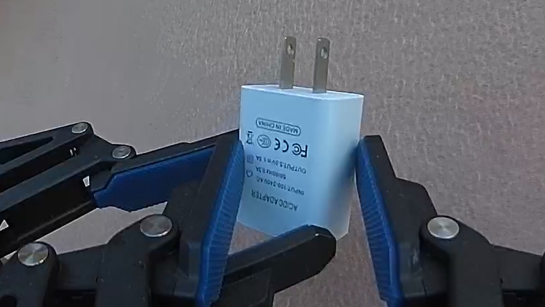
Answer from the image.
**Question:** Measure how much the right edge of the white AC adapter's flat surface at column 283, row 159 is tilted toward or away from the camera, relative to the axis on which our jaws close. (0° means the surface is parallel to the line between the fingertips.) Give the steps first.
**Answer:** Normal (right, down, forward): [-0.55, 0.17, -0.82]
Line between the fingertips: [1.00, 0.01, -0.06]
Result: toward the camera by 30 degrees

